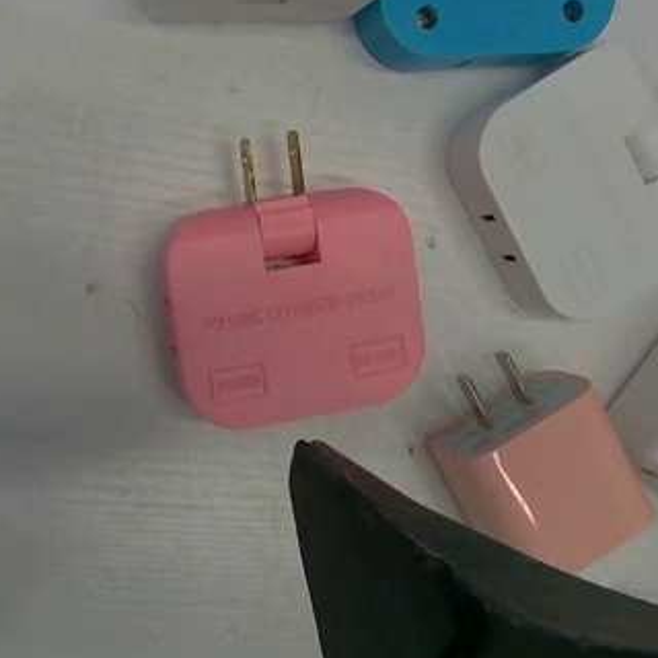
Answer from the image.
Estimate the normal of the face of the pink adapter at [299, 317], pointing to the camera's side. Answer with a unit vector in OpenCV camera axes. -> [0.32, 0.08, -0.95]
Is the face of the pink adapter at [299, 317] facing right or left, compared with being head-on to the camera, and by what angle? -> 16 deg right
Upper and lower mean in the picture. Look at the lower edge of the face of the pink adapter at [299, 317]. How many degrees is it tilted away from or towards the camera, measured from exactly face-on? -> 4 deg away
